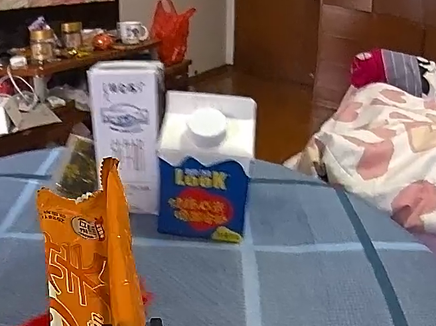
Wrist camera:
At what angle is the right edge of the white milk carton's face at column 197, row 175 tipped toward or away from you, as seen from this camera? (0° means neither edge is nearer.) 6 degrees toward
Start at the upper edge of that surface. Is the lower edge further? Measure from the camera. yes
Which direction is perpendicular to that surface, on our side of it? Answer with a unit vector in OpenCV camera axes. x=-0.06, y=0.37, z=-0.93
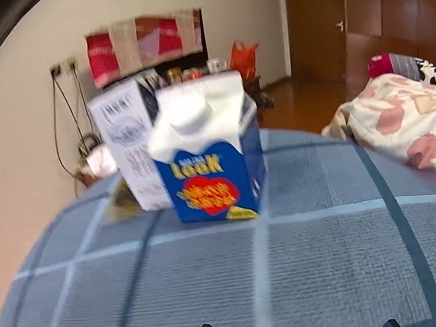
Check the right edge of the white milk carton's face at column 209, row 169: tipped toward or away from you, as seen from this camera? toward
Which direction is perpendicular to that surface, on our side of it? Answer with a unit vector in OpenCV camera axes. x=-0.24, y=0.48, z=-0.84
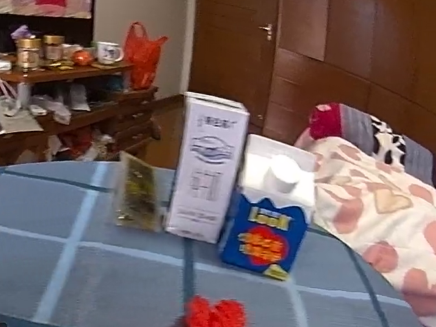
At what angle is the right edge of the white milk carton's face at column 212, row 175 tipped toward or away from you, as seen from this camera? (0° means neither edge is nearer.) 4 degrees away
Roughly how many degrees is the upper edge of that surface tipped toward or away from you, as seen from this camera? 22 degrees toward
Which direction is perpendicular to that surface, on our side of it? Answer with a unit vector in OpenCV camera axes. x=0.09, y=0.35, z=-0.93
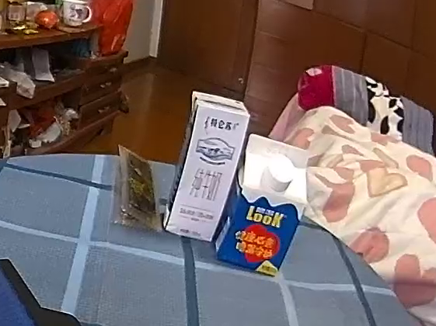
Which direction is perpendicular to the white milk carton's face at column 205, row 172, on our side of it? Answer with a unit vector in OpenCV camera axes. x=0.15, y=0.40, z=-0.90
